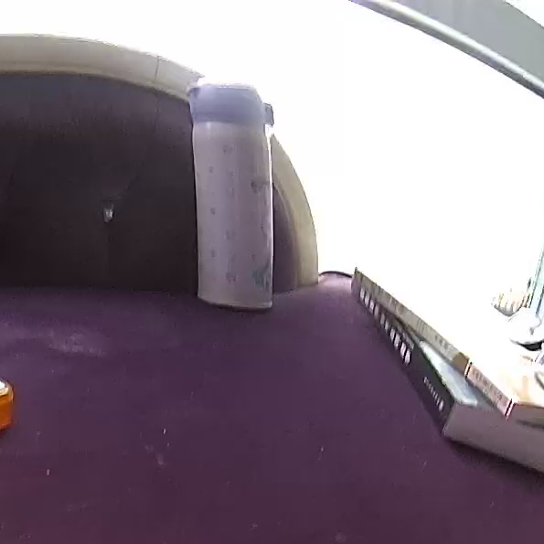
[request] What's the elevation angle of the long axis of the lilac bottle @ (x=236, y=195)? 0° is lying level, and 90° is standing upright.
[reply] 75°
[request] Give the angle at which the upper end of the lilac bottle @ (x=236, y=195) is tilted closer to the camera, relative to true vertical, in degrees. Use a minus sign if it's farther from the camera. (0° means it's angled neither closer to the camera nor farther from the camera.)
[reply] -13
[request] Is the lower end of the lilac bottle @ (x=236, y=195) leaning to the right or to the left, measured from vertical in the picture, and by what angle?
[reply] 3° right
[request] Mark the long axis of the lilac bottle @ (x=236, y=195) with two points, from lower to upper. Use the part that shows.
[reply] (x=239, y=310) and (x=225, y=81)
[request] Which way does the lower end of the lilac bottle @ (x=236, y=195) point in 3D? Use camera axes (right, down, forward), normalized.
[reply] [-0.07, 1.00, 0.07]
